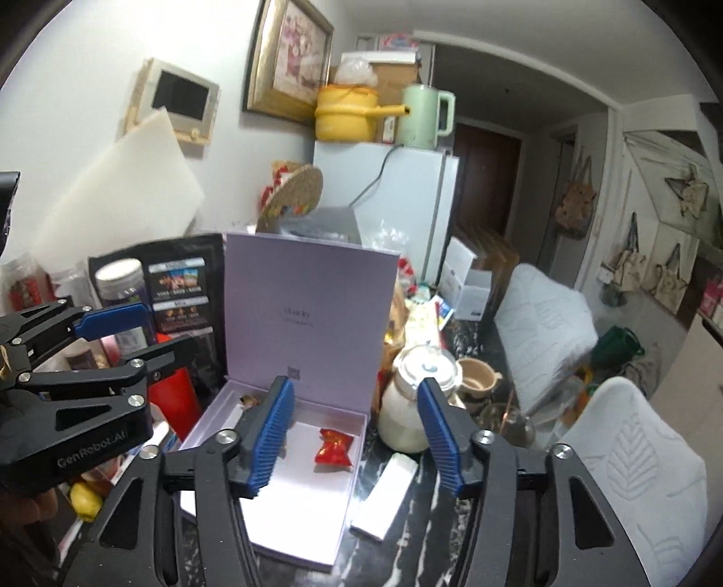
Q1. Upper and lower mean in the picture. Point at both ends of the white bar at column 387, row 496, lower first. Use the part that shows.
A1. column 364, row 535 and column 407, row 455

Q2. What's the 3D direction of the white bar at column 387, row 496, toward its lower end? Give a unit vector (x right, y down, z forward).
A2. x=-0.45, y=0.36, z=-0.82

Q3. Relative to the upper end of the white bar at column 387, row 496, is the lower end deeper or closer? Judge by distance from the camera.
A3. Closer.

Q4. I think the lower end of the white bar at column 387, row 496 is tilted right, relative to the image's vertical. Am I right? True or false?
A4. False.

